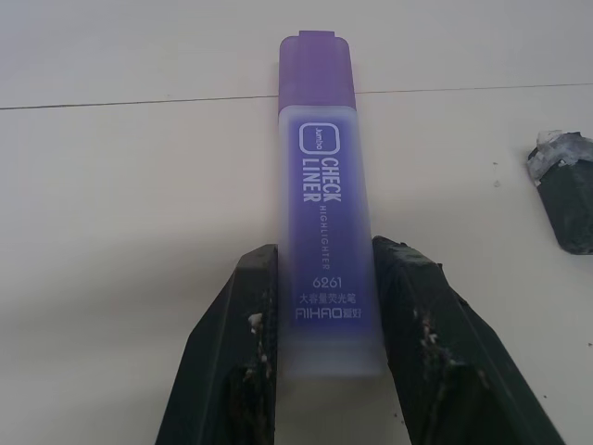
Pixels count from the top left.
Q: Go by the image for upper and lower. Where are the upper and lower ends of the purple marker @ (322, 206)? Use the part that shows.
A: (308, 31) and (335, 377)
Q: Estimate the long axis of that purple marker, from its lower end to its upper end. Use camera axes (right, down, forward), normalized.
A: x=-0.04, y=-0.89, z=0.45
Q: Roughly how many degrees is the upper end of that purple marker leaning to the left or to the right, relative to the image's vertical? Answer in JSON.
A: {"direction": "left", "degrees": 5}
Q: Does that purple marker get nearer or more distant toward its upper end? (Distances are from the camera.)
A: More distant
